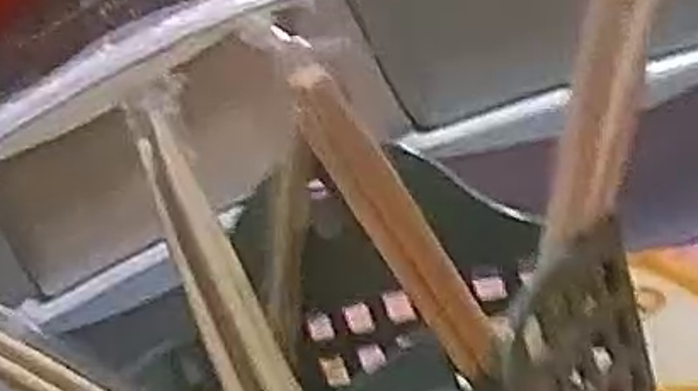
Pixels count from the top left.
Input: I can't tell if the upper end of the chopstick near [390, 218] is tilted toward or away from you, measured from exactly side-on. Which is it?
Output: Toward me.
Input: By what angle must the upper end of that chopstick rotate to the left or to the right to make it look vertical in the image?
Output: Turn it to the right by 33 degrees.
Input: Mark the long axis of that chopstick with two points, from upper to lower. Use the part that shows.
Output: [295, 66] and [489, 371]
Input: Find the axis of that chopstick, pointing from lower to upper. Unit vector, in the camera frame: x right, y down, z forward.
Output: (-0.48, -0.71, -0.52)
